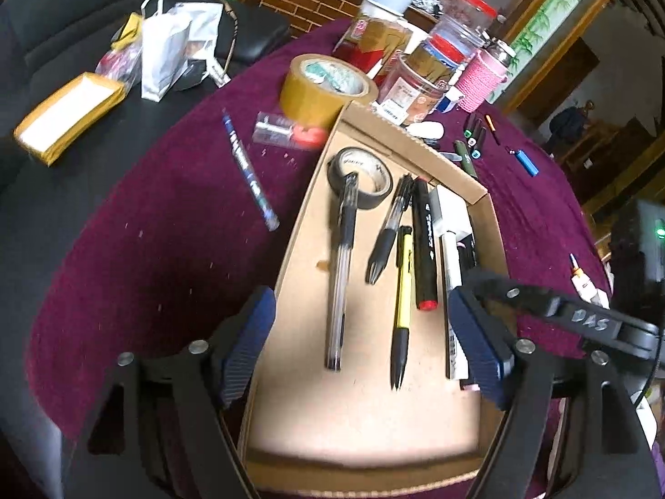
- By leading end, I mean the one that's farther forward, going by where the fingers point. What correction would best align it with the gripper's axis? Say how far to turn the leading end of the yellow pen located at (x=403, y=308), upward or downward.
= Turn it 34 degrees down.
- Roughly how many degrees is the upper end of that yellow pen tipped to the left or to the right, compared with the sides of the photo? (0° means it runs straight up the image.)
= 3 degrees right.
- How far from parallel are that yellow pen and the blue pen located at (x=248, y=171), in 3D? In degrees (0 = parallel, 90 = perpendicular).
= 45 degrees.
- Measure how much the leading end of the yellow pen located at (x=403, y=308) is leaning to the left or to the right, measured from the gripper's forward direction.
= 9 degrees right.
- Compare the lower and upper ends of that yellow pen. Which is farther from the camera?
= Upper.
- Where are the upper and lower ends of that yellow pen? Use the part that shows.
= (x=406, y=226) and (x=396, y=390)
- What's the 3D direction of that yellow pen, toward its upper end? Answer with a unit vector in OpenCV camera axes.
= (0.18, -0.83, 0.53)
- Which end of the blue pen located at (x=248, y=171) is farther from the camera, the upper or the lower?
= Upper.
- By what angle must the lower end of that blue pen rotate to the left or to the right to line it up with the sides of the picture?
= Turn it 24 degrees left.
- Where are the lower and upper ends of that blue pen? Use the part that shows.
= (x=276, y=230) and (x=223, y=112)
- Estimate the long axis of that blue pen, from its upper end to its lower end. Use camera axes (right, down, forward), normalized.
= (0.50, 0.85, -0.17)
